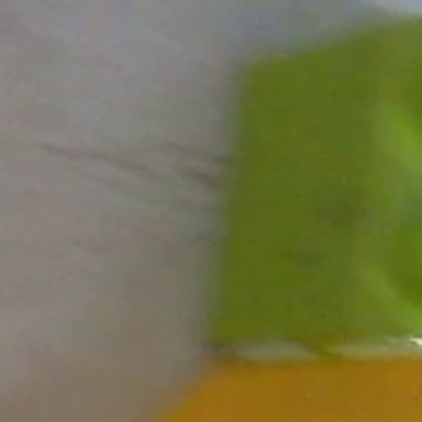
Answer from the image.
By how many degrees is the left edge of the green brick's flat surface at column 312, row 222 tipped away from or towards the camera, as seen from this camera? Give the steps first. Normal (right, down, forward): (-0.71, -0.19, -0.68)
Result: away by 42 deg
